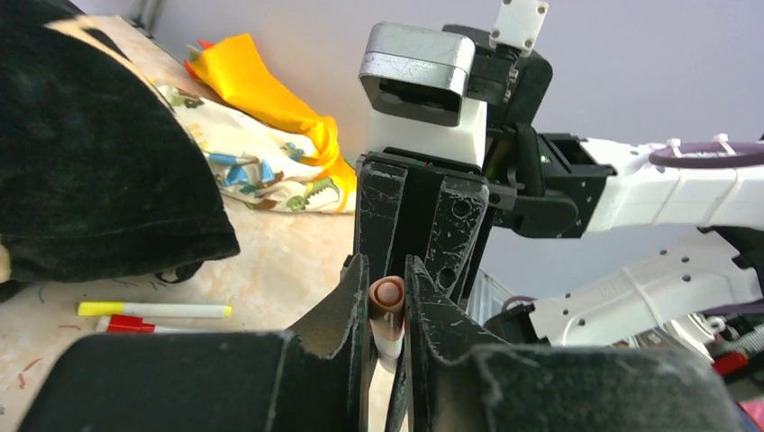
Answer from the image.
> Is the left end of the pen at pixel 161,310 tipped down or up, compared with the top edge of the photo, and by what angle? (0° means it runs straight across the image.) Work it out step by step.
Ends: left 78,307; right 231,312
Result: 2 deg up.
